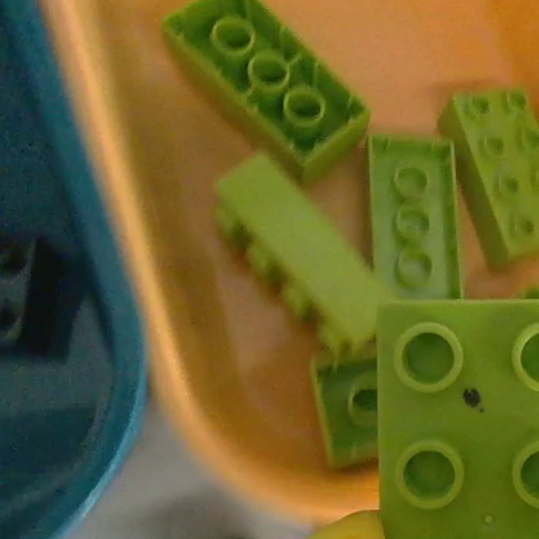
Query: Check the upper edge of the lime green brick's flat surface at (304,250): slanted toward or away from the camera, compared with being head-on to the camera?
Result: Away
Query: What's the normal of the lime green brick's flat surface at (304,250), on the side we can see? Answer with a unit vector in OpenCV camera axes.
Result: [-0.02, -0.28, -0.96]
